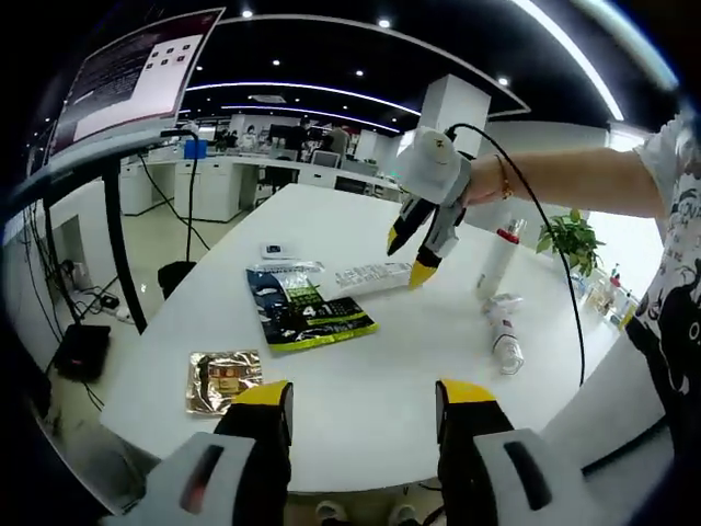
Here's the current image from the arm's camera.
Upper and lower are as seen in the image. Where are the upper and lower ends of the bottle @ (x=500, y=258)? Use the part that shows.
(x=516, y=217) and (x=480, y=298)
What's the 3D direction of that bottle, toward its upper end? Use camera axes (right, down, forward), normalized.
(0.25, -0.90, -0.37)
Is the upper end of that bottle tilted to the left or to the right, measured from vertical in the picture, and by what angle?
Right by 24°
